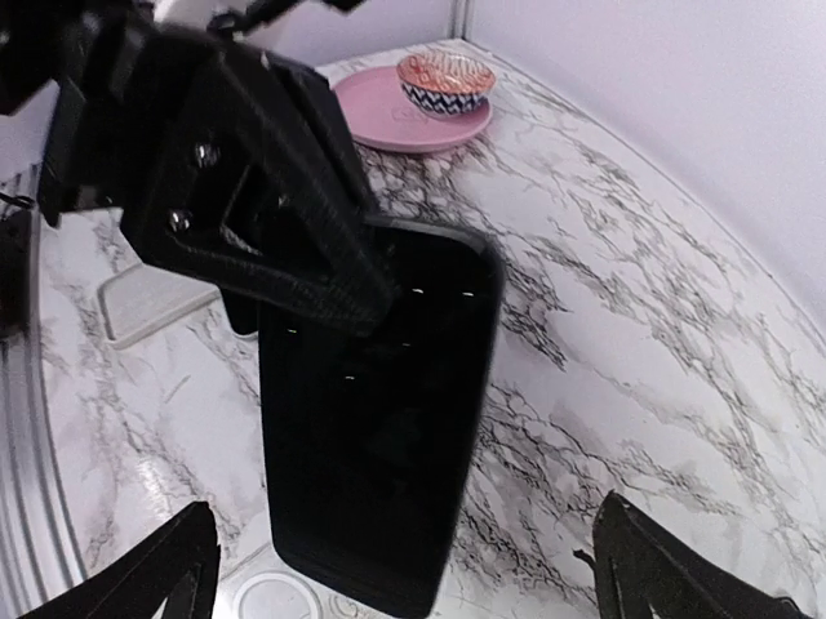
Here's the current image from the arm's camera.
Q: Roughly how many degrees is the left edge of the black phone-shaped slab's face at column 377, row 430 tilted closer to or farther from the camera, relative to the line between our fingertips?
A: Farther from the camera by 21°
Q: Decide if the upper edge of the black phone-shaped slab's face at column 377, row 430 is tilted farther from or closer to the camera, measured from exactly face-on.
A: Closer to the camera
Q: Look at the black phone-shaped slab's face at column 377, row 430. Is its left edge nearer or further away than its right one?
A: Further away
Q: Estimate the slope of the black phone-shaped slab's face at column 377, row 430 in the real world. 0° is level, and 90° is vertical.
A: 55°
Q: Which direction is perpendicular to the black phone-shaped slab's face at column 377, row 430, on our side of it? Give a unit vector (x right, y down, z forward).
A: (-0.33, 0.26, -0.91)
